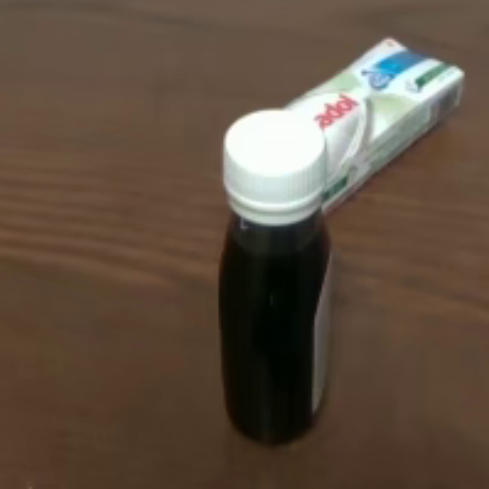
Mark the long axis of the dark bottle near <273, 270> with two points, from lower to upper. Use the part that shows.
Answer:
<271, 443> and <275, 111>
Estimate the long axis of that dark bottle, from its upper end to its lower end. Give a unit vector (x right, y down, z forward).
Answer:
(0.01, 0.83, 0.56)
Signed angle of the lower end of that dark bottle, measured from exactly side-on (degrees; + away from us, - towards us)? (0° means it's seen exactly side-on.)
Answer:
37
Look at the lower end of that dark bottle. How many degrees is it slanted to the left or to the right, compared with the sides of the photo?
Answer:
To the left by 1 degree
